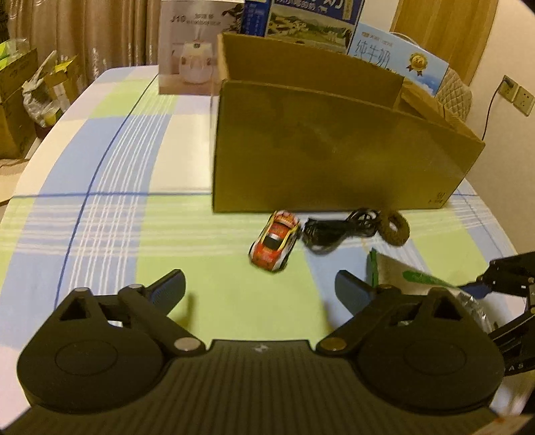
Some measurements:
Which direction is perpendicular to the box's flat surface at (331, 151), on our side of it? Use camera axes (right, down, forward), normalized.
(0.17, 0.78, -0.61)
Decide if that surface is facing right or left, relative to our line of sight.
right
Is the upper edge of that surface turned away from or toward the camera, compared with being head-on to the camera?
toward
